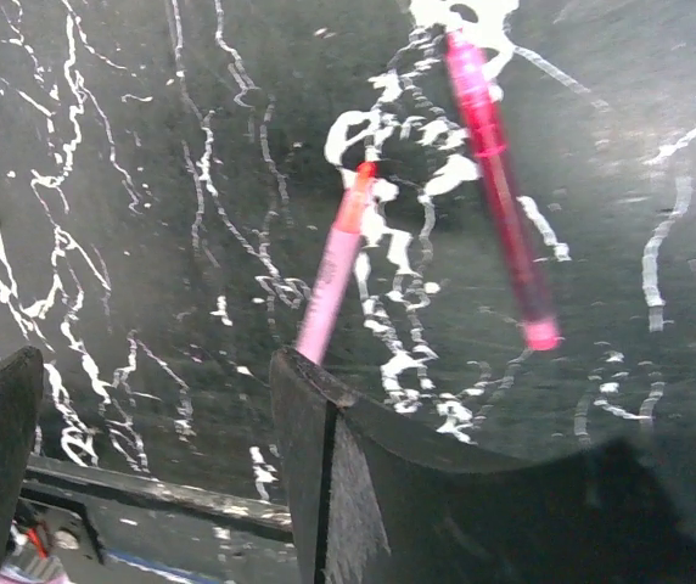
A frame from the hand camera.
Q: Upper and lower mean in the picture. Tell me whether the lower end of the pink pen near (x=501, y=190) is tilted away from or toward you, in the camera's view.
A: Away
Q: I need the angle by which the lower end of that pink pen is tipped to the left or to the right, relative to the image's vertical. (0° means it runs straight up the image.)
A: 16° right
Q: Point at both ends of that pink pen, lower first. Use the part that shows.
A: (x=546, y=350) and (x=455, y=29)
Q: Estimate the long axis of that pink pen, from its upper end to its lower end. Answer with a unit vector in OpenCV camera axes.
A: x=0.34, y=0.84, z=0.43
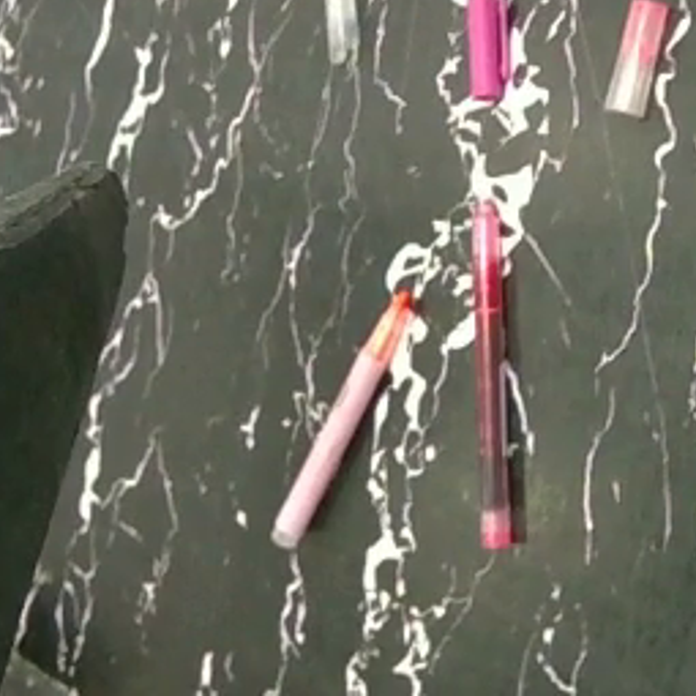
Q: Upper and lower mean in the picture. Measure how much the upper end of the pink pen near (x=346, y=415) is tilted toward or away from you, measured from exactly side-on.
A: 20° toward
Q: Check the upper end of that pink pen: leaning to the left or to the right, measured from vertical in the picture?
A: Right
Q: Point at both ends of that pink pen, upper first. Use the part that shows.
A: (x=407, y=293) and (x=280, y=546)
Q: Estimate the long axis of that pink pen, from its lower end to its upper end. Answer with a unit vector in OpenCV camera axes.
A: x=0.43, y=-0.85, z=-0.29
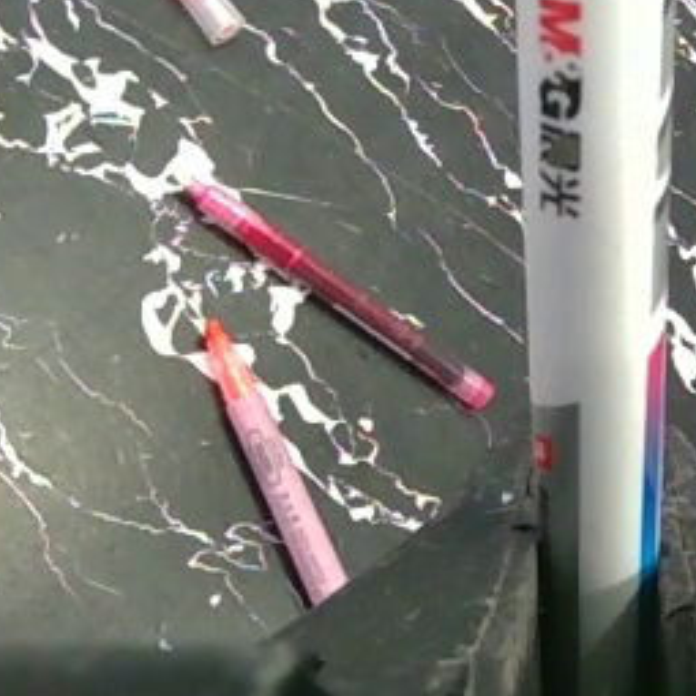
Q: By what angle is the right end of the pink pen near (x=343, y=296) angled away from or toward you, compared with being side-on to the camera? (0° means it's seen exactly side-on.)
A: 5° away
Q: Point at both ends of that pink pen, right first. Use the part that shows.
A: (x=487, y=402) and (x=190, y=185)
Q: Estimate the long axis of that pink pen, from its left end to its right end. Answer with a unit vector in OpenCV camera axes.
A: x=0.80, y=0.59, z=0.11
